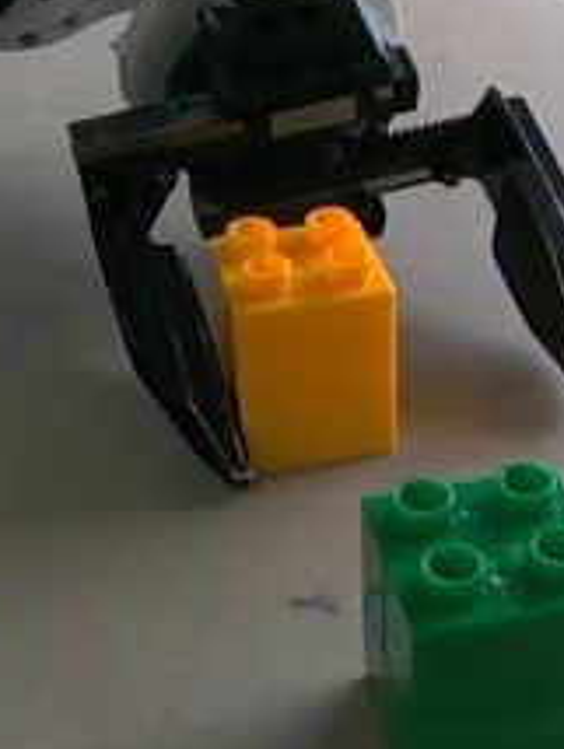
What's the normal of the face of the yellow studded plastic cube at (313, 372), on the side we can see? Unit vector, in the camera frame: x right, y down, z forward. (0.10, 0.48, -0.87)
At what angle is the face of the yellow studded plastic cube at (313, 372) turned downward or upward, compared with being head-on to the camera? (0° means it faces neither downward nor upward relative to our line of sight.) 29° down
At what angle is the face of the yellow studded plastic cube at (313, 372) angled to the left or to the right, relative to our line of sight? 8° right
